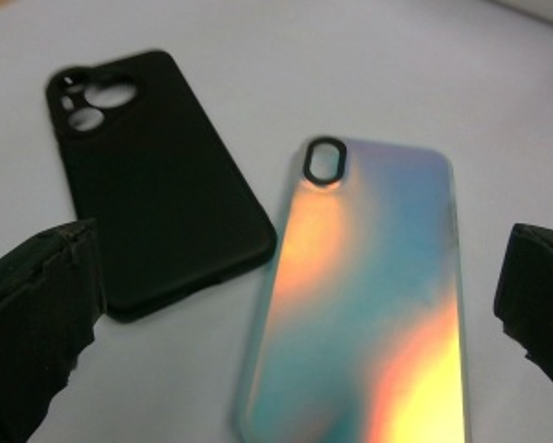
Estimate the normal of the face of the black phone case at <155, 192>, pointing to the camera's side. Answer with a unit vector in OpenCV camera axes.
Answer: x=0.02, y=-0.56, z=-0.83
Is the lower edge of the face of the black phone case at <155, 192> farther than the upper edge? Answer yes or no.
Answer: no
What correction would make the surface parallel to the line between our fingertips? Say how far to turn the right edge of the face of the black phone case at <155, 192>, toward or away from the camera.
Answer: turn it away from the camera by 1°
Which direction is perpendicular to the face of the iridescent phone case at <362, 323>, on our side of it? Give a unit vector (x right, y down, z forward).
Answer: x=-0.01, y=-0.56, z=-0.83
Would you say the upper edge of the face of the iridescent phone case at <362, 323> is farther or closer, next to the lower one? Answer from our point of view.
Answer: farther
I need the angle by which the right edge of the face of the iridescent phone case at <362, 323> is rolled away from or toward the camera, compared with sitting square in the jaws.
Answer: toward by 2°
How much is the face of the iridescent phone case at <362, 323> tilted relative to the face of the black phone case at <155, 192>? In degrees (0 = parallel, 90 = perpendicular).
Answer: 2°
